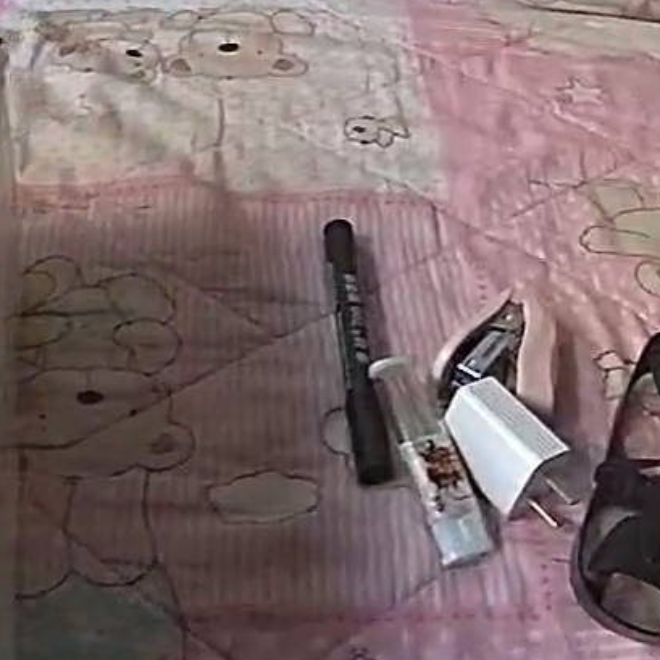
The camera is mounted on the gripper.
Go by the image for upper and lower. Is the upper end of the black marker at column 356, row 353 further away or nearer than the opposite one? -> further away
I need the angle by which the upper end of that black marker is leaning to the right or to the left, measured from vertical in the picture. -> left by 9°
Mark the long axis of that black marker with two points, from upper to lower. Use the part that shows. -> column 336, row 219 and column 378, row 486
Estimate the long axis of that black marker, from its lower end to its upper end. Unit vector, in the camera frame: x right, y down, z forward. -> x=-0.10, y=-0.74, z=0.67
